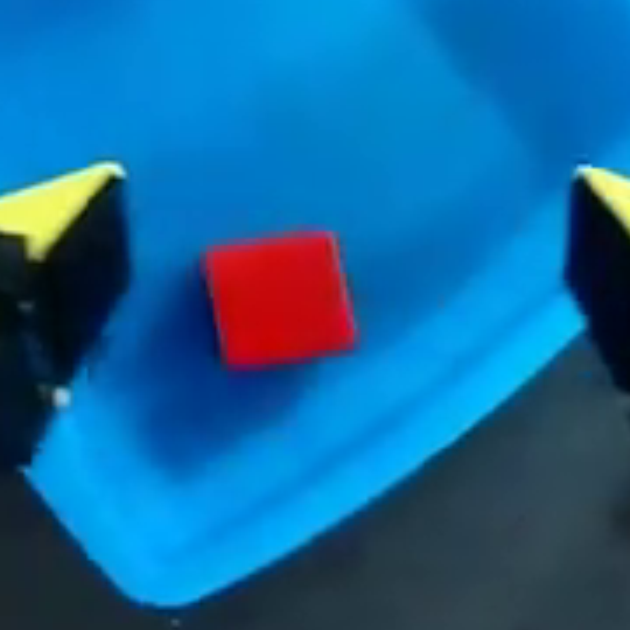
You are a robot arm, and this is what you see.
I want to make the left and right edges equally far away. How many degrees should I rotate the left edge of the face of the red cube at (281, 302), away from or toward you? Turn it 5° away from me.
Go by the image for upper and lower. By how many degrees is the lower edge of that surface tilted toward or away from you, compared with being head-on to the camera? 1° away.
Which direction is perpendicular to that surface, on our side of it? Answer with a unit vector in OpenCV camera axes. (0.12, 0.03, -0.99)
